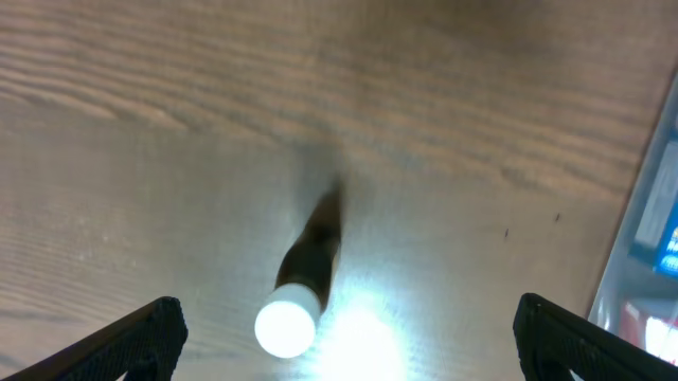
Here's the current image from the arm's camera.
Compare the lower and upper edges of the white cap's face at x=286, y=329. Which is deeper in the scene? Lower.
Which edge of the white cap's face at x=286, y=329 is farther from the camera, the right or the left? Left.
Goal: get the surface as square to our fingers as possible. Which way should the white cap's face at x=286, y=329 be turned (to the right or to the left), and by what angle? Turn it right by 5°.
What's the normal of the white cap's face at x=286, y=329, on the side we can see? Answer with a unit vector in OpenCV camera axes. [-0.09, 0.11, -0.99]
